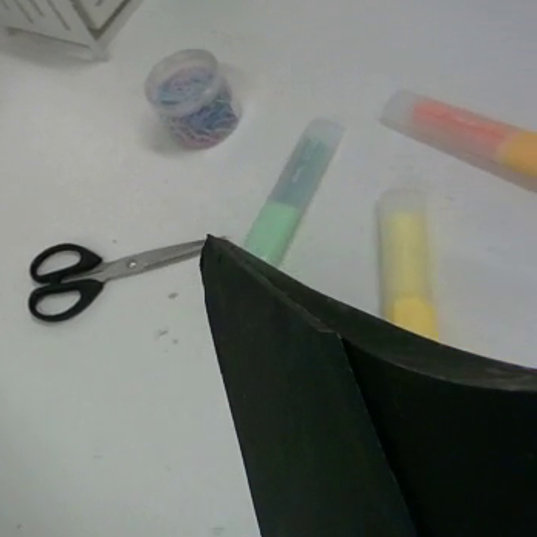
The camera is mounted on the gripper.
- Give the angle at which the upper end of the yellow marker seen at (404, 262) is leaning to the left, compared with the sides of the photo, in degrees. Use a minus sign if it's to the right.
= 3
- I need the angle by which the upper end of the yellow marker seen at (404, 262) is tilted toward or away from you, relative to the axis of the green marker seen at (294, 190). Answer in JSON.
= {"direction": "away", "degrees": 8}
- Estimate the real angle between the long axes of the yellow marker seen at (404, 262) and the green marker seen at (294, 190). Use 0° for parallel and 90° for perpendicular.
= 22°
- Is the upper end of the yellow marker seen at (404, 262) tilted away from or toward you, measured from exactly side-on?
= Away
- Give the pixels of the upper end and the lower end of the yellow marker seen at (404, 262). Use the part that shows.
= (400, 189) and (409, 338)
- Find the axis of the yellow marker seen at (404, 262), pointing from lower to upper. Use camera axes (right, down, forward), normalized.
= [0.09, -0.85, 0.52]
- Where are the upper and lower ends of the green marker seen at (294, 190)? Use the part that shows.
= (329, 120) and (259, 258)
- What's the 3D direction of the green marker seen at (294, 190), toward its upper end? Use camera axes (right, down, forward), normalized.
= [0.42, -0.84, 0.34]
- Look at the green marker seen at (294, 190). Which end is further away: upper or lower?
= The upper end
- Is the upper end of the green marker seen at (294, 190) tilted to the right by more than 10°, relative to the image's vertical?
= Yes
